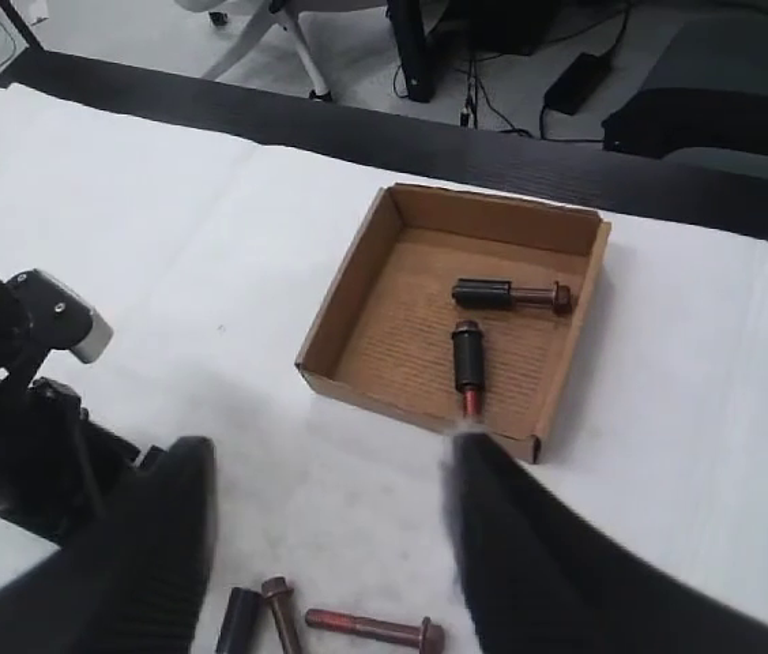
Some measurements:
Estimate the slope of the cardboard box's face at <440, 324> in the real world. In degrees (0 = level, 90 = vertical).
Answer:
1°
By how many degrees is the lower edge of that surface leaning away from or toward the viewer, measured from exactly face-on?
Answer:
31° toward
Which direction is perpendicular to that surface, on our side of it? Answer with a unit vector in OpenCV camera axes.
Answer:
(-0.19, -0.50, -0.84)
